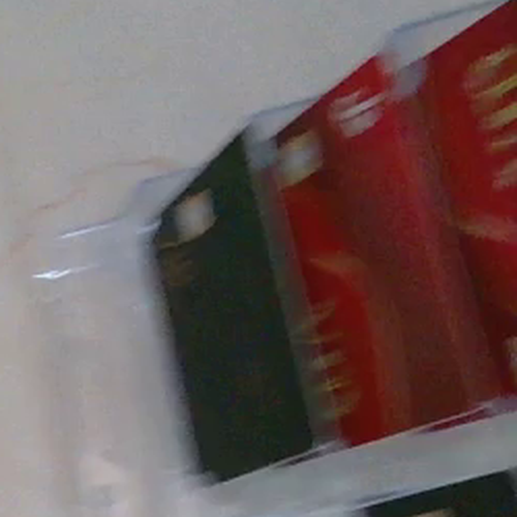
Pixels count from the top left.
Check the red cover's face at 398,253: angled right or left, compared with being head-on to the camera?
Left
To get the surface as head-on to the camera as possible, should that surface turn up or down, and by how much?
Turn it down by 3°
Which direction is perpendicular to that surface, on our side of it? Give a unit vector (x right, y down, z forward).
x=-0.68, y=-0.03, z=-0.73
